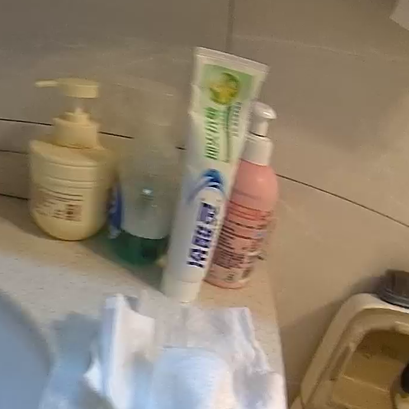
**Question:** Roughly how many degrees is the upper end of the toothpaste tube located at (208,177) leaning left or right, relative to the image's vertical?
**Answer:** right by 12 degrees

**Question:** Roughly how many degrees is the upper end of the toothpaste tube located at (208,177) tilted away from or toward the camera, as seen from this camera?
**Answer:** toward by 15 degrees

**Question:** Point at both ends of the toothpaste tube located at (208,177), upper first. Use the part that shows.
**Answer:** (228,54) and (176,299)

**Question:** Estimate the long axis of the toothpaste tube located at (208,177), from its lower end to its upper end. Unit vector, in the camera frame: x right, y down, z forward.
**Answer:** (0.25, -0.92, -0.29)

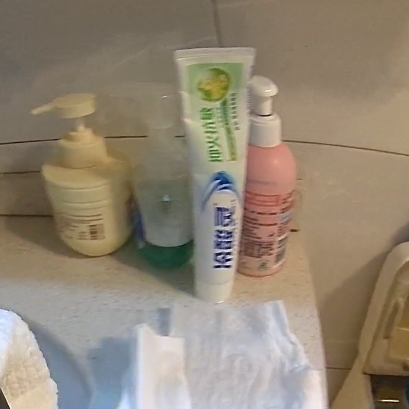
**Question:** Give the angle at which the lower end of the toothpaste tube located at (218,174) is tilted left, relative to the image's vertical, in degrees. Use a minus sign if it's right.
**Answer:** 0

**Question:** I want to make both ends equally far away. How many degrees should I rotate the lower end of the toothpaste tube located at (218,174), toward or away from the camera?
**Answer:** turn it toward the camera by 23 degrees

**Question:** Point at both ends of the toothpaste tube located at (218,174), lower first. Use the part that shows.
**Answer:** (211,302) and (210,46)

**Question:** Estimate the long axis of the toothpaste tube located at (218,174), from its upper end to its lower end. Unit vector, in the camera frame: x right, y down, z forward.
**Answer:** (-0.03, 0.90, 0.43)

